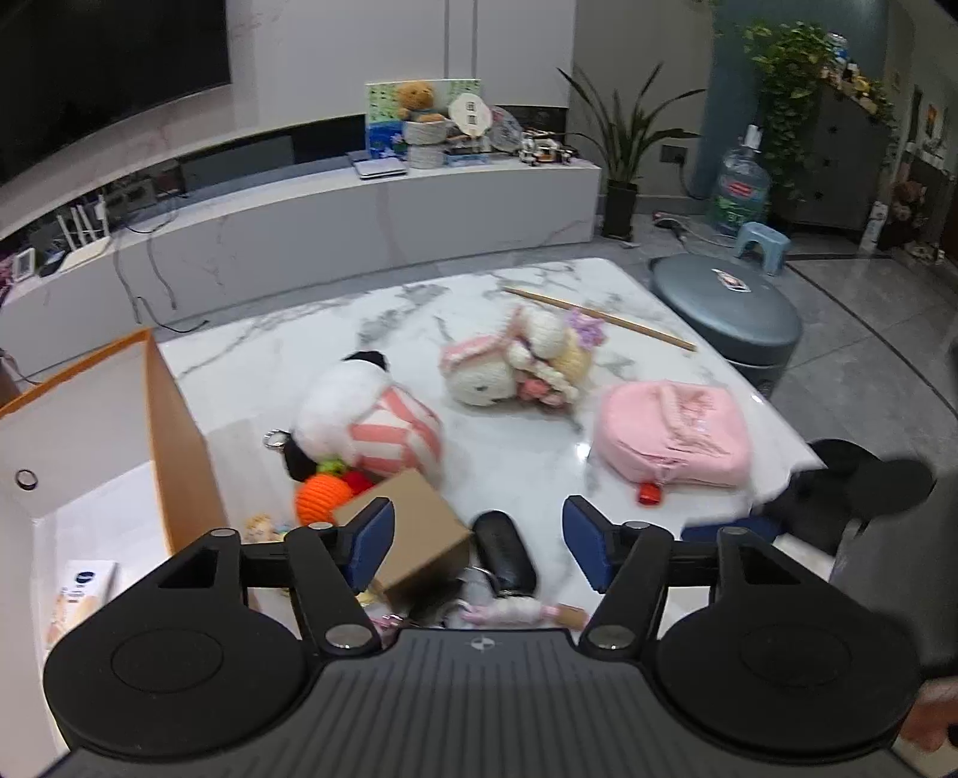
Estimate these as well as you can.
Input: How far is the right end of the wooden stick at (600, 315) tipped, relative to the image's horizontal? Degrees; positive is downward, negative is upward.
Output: 18
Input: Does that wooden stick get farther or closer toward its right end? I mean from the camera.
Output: Closer
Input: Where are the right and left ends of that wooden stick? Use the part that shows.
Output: (697, 348) and (502, 287)
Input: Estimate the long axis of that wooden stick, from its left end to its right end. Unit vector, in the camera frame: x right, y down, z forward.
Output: (0.88, 0.32, -0.34)
